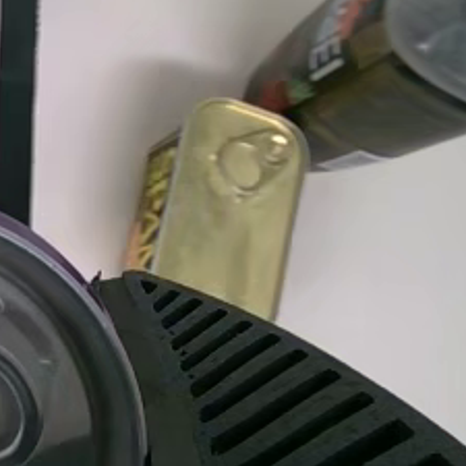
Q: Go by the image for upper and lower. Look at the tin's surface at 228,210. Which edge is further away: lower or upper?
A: upper
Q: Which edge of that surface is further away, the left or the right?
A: right
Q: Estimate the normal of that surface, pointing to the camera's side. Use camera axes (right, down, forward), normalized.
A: [0.39, -0.15, -0.91]
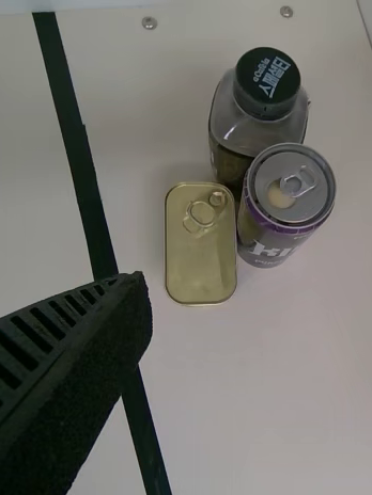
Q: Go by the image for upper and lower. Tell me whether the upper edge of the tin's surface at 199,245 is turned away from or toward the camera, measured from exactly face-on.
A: away
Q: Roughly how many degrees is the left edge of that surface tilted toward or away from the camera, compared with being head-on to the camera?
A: away by 4 degrees
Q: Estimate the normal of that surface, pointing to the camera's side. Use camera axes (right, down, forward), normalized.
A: [-0.10, -0.19, -0.98]
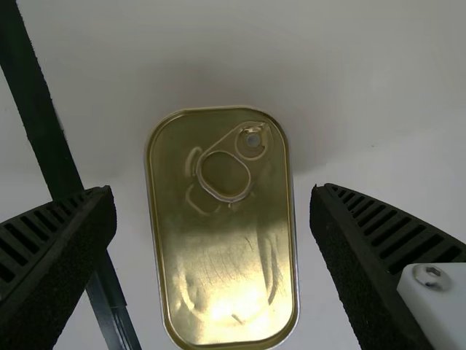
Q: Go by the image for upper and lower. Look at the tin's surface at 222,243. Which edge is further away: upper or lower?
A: lower
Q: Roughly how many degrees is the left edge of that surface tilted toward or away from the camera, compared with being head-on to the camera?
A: away by 4 degrees
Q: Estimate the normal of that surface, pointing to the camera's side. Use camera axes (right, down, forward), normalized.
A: [-0.03, 0.13, -0.99]
